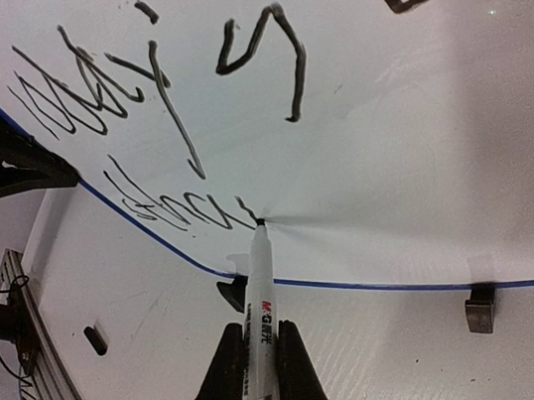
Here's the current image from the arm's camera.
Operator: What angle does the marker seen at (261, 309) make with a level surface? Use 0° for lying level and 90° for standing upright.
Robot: 28 deg.
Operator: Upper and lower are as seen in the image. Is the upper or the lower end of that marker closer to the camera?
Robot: Lower.
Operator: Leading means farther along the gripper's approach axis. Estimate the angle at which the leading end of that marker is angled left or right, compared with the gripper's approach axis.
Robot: 1 deg left.
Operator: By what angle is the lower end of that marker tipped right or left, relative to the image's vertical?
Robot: 1 deg right.
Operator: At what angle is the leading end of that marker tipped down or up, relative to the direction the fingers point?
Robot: 1 deg down.
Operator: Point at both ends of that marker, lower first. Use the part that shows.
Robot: (262, 399) and (259, 219)
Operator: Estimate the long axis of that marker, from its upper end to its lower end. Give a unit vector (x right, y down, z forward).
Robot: (0.03, 0.52, -0.85)
